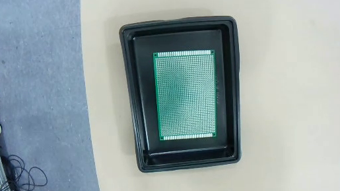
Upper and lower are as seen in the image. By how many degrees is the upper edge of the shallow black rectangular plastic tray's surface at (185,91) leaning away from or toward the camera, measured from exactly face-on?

Toward by 9°

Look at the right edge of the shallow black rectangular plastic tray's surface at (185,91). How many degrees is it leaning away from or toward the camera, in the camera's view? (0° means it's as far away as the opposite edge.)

Away by 5°

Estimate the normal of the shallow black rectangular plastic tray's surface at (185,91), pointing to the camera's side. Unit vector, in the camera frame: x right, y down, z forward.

x=0.03, y=0.18, z=-0.98

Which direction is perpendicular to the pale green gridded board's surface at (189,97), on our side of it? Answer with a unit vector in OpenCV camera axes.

x=0.03, y=0.18, z=-0.98

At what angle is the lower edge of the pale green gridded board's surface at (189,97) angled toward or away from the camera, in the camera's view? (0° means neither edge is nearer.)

Away by 11°

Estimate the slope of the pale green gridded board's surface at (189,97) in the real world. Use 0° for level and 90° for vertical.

0°

